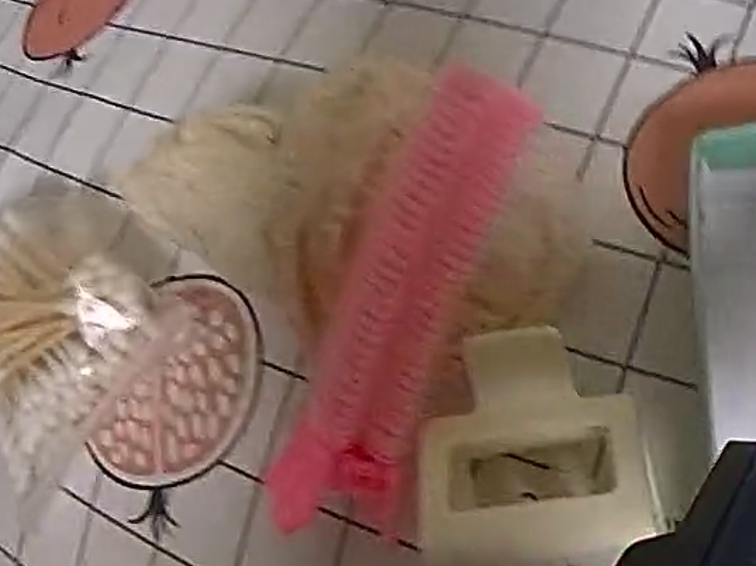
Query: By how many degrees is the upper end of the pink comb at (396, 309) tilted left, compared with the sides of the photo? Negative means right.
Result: -21
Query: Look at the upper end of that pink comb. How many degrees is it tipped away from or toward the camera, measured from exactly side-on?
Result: 19° toward the camera
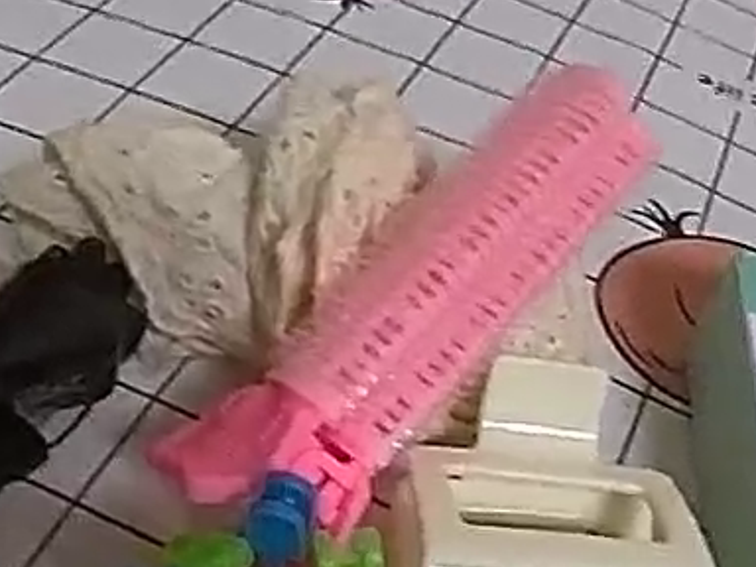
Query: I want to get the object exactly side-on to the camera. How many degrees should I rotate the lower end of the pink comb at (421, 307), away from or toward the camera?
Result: turn it 18° away from the camera
